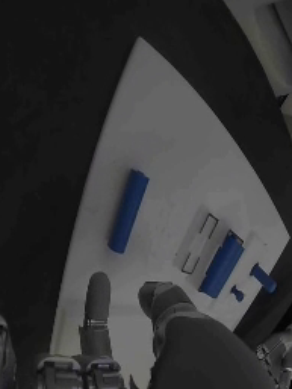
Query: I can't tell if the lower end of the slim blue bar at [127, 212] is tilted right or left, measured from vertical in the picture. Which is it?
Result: Left
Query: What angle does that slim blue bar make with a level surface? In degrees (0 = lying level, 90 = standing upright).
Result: 1 degree
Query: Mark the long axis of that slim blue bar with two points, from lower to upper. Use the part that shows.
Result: [115, 252] and [140, 172]
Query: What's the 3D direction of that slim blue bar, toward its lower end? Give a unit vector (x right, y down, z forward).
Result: (-0.39, 0.92, 0.06)
